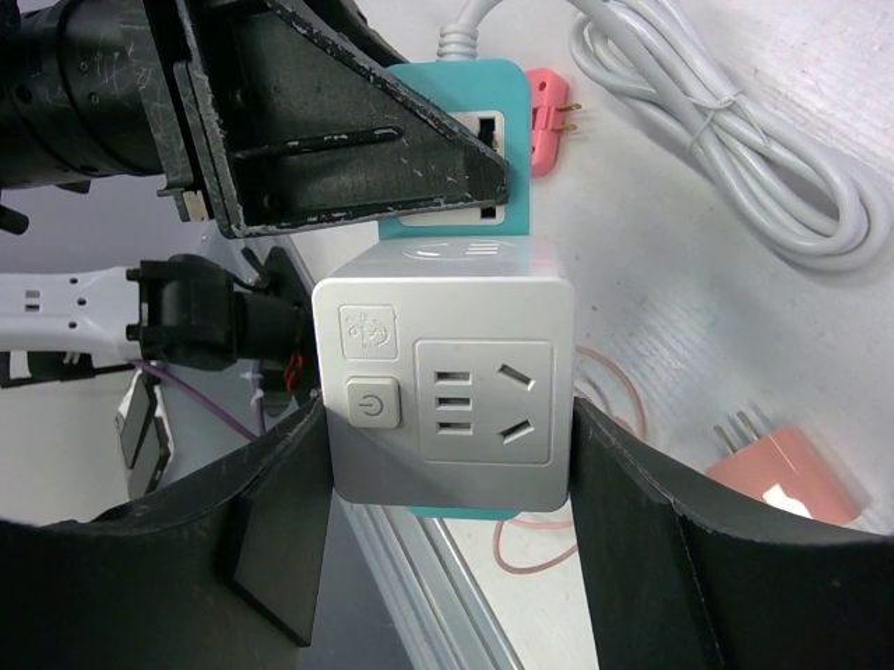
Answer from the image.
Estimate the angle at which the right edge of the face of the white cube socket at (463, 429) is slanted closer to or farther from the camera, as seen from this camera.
Closer by 7°

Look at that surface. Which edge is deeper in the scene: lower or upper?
Lower

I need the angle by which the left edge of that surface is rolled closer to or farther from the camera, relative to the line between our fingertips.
Farther by 7°

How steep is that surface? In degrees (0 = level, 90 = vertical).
42°

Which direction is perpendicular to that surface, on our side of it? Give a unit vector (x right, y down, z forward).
[-0.14, 0.31, -0.94]

